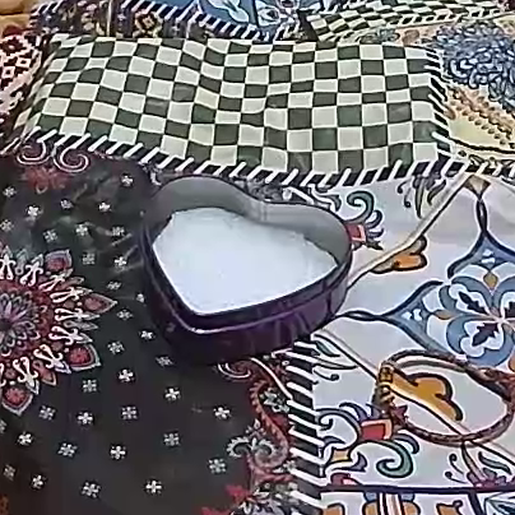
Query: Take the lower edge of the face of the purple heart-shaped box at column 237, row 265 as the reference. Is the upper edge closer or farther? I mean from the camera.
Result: Farther.
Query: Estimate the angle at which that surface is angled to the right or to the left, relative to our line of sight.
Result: 2 degrees to the right.
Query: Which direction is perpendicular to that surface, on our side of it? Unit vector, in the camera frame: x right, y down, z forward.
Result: x=0.05, y=-0.64, z=-0.77
